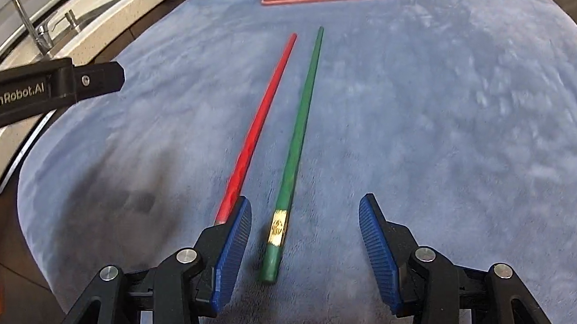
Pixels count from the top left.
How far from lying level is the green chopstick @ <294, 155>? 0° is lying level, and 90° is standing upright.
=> 1°.
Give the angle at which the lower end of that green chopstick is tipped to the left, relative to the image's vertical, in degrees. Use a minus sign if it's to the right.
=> 12
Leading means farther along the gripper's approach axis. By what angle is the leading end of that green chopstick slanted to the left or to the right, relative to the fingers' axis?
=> Right by 10°.
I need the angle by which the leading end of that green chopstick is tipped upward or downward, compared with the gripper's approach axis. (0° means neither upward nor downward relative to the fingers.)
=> Up by 35°.
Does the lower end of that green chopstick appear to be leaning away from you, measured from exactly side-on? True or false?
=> False.
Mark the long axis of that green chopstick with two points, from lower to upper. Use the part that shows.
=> <267, 284> and <322, 27>
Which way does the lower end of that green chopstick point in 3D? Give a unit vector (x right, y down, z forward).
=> (-0.18, 0.82, -0.55)
